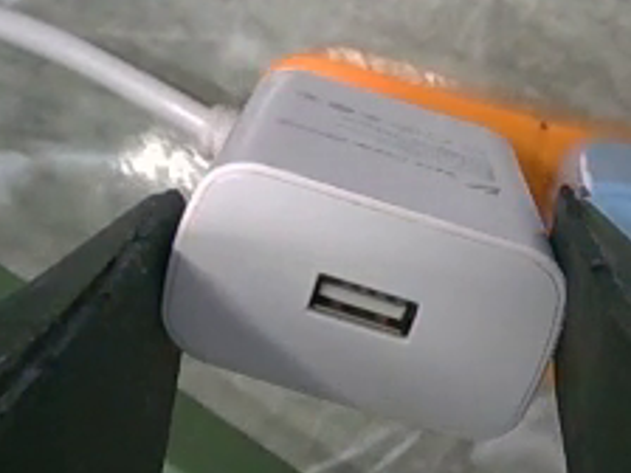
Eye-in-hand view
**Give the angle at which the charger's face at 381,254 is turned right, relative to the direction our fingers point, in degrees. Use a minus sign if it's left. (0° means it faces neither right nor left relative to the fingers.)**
3

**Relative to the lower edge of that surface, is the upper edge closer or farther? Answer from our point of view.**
closer

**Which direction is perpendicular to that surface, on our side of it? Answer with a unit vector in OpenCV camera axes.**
(-0.05, 0.33, -0.94)

